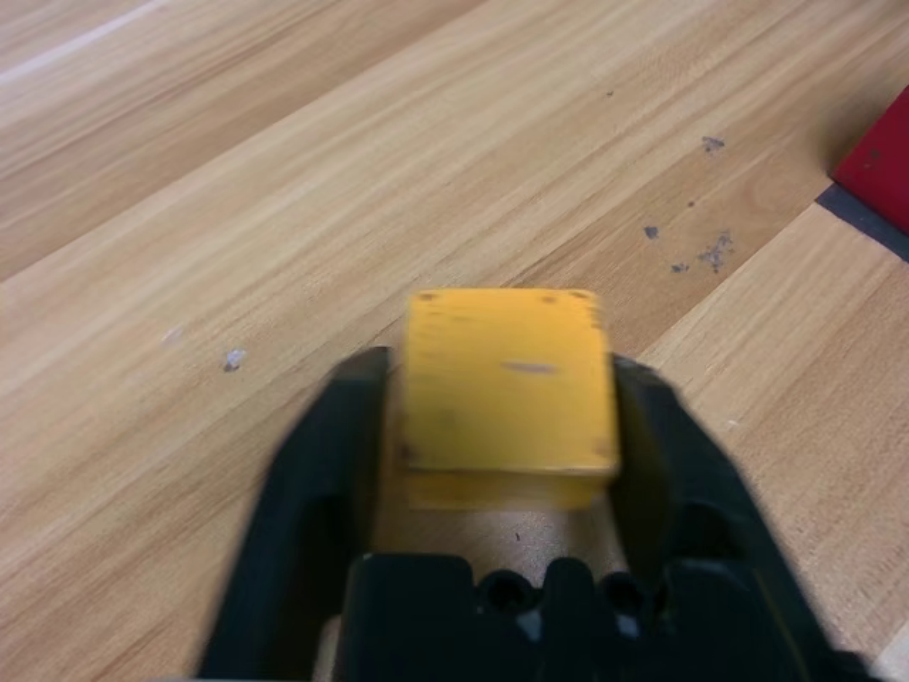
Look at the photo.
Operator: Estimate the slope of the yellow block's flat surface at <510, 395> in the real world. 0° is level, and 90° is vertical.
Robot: 3°
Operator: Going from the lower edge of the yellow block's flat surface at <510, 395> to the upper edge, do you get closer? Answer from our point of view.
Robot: nope
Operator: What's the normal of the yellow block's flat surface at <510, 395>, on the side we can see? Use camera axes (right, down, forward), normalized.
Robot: (-0.05, -0.40, -0.91)
